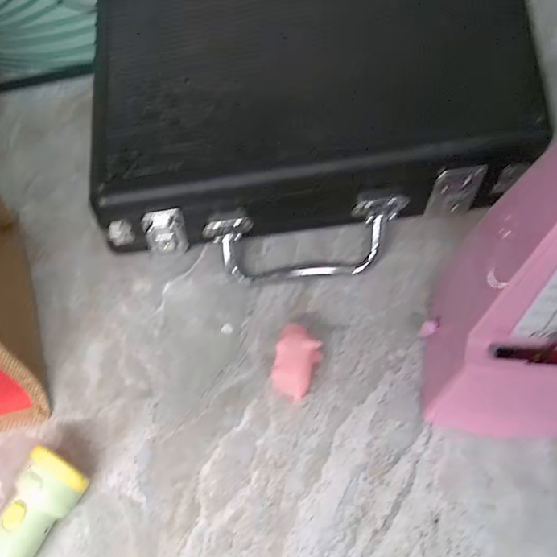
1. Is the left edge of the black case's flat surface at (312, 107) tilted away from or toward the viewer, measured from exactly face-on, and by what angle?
3 deg toward
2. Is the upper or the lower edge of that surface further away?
Upper
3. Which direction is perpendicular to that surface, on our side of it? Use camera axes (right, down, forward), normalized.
[0.02, -0.55, -0.84]
